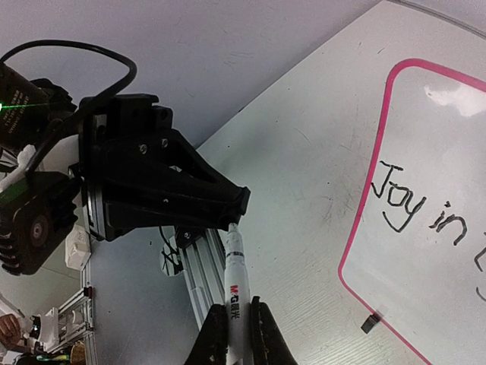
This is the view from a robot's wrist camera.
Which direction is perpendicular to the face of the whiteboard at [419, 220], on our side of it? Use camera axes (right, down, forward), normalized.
x=-0.84, y=0.38, z=-0.40

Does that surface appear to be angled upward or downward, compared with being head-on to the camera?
down

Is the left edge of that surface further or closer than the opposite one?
further

